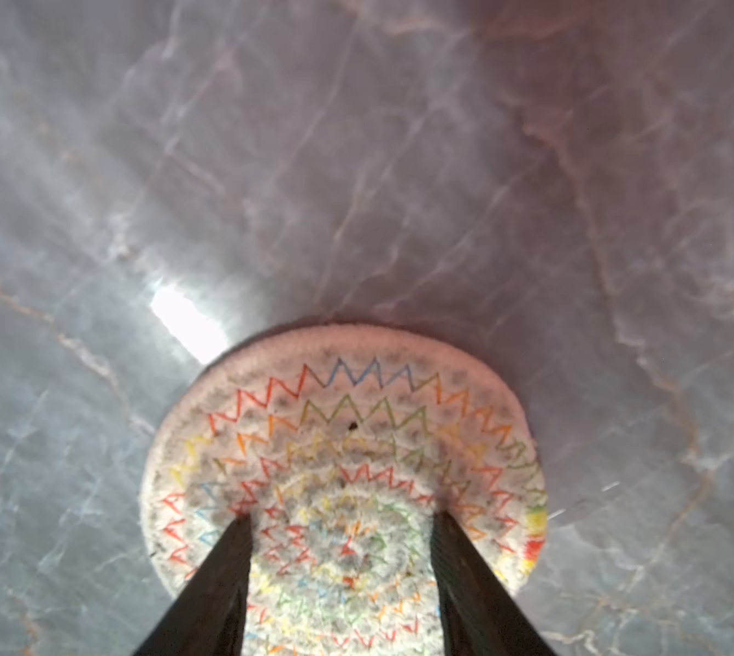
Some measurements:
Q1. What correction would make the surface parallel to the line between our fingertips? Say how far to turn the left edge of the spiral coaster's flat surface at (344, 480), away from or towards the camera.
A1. 0 degrees

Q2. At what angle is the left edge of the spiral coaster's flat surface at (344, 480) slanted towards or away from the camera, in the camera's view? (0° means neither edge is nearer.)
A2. 0 degrees

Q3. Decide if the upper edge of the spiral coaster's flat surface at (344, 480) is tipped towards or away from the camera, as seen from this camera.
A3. Towards

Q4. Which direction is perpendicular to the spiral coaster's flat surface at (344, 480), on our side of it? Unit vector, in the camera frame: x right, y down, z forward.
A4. (0.06, 0.32, -0.94)

